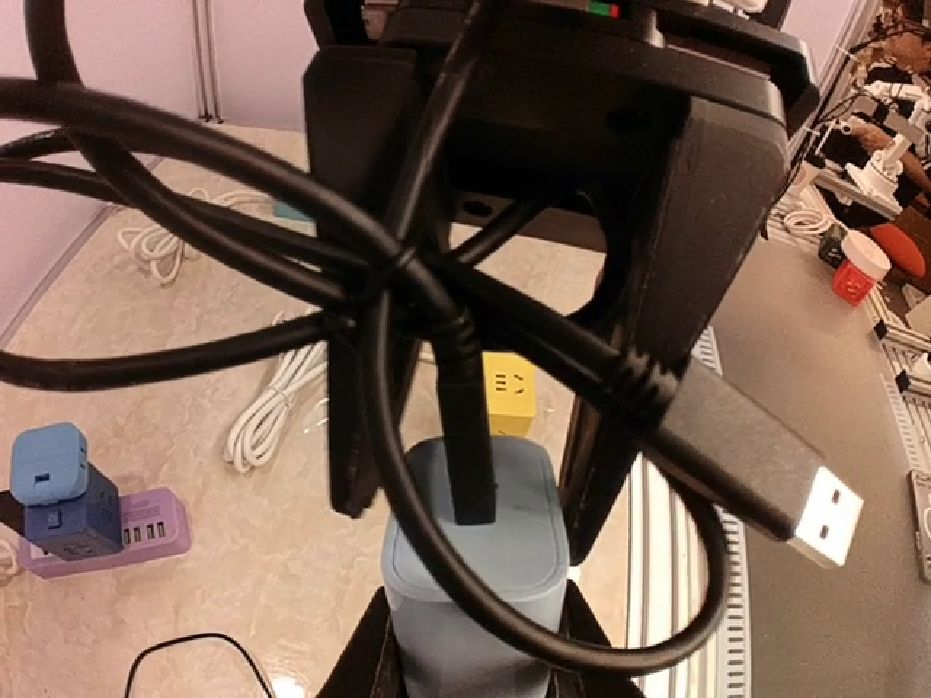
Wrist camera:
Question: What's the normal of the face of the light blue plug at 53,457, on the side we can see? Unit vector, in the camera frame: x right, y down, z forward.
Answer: x=0.16, y=-0.58, z=-0.80

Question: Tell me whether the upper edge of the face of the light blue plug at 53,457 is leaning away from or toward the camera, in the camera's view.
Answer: away from the camera

